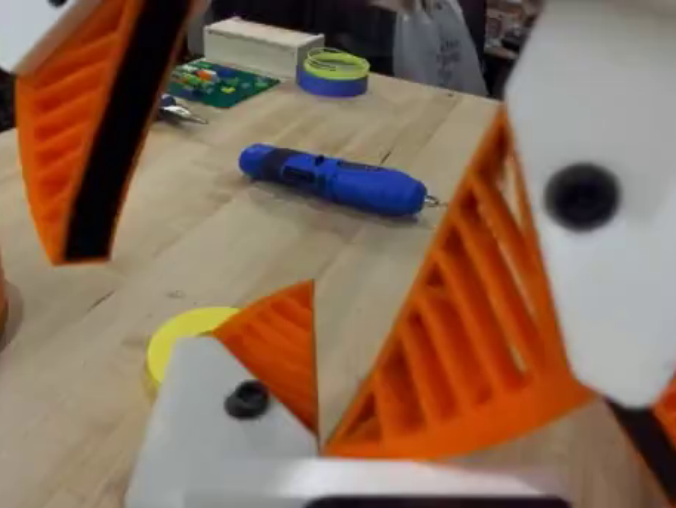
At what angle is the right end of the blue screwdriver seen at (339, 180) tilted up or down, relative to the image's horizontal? 14° down
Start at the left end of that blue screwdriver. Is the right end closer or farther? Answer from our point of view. Closer
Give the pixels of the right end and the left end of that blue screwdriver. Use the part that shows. (438, 204) and (240, 156)
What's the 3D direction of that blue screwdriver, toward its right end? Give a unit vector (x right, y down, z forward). (0.93, 0.27, -0.26)
